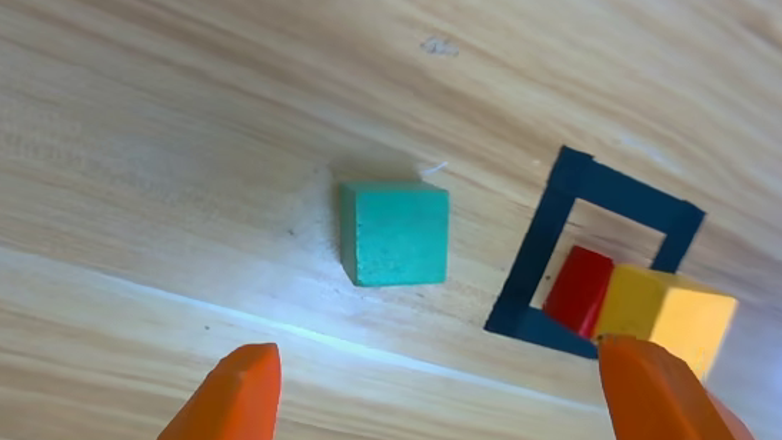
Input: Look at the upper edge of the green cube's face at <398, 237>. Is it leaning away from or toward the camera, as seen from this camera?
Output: Toward.
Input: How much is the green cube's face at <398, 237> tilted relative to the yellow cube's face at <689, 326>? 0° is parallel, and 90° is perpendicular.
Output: 1°.
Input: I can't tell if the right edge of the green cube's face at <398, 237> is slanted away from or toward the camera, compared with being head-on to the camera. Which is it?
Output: Away.
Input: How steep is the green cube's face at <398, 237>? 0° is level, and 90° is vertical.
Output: 0°.
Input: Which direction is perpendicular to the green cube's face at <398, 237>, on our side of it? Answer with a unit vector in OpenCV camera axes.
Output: (0.23, 0.16, -0.96)
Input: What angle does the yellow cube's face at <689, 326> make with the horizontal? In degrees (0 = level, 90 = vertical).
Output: 1°.
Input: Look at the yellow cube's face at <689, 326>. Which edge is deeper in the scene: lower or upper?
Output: Lower.
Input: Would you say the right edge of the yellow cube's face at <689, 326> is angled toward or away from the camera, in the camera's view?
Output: Away.
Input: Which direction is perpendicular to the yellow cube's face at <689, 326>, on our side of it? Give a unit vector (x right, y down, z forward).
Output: (0.22, 0.15, -0.96)
